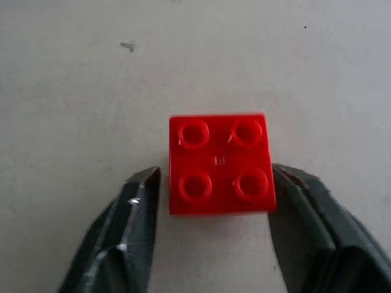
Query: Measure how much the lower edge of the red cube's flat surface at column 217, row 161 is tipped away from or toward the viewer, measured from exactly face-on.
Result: 12° toward.
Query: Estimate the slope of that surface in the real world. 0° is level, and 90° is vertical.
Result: 2°.
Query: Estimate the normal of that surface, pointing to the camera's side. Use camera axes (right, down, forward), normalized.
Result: (-0.01, -0.27, -0.96)
